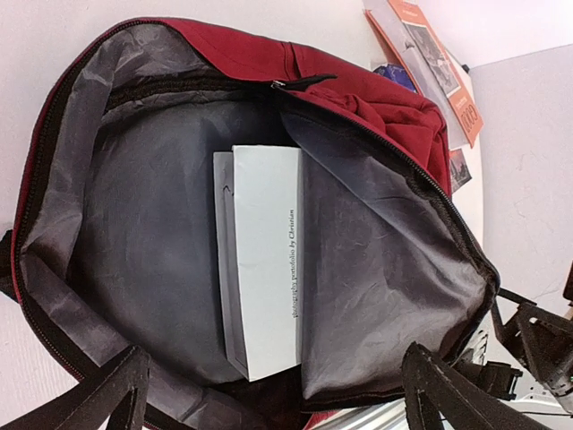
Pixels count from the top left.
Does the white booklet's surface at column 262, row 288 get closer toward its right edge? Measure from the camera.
No.
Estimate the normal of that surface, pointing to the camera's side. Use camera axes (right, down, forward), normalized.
[0.53, 0.00, -0.85]
